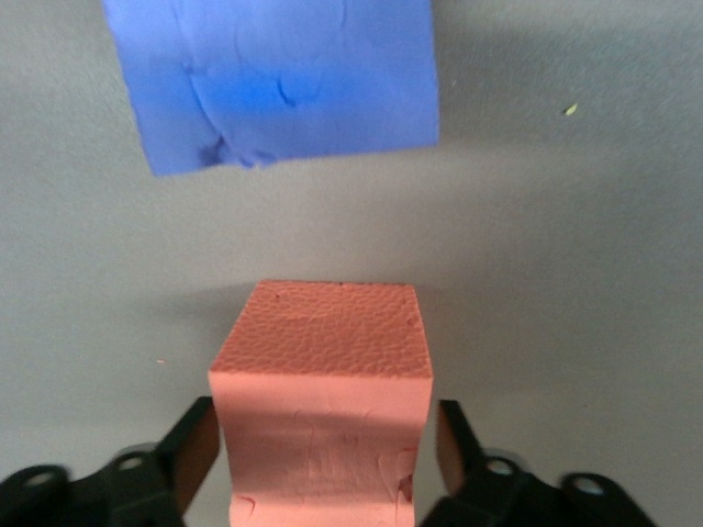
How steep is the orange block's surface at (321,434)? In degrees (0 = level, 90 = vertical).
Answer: 1°
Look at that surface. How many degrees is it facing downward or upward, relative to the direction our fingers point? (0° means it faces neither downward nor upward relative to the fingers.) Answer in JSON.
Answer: {"direction": "down", "degrees": 17}
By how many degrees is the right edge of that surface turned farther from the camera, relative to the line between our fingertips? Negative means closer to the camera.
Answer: -2
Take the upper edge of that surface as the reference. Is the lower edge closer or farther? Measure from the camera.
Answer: farther
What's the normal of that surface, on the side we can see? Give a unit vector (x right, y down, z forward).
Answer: x=-0.03, y=0.37, z=-0.93
